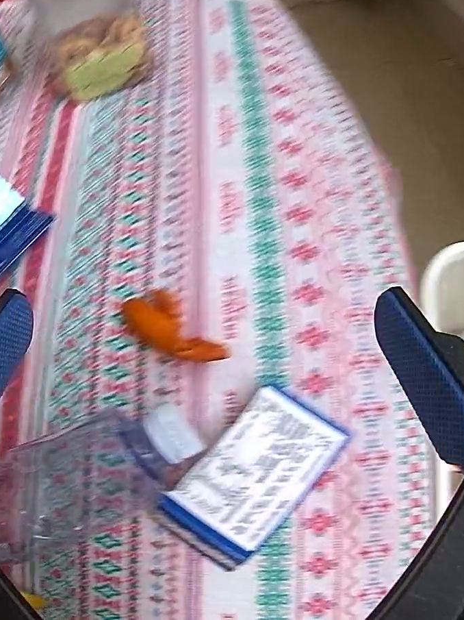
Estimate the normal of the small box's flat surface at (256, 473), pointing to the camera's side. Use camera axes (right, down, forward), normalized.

x=-0.01, y=-0.31, z=-0.95

